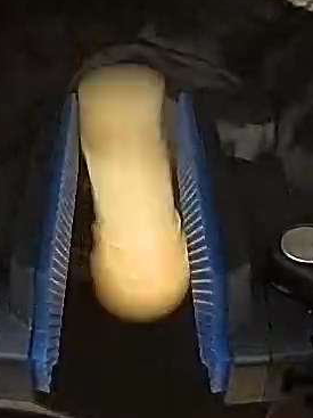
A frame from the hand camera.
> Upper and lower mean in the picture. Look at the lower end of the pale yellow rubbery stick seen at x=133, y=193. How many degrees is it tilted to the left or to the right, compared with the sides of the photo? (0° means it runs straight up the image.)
to the right by 9°
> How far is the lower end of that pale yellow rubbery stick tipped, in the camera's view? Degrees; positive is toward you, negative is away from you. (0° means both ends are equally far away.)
32
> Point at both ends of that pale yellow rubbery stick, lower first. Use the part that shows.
x=155, y=321 and x=112, y=64
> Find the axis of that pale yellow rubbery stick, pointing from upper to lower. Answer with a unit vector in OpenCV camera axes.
[0.16, 0.85, -0.49]
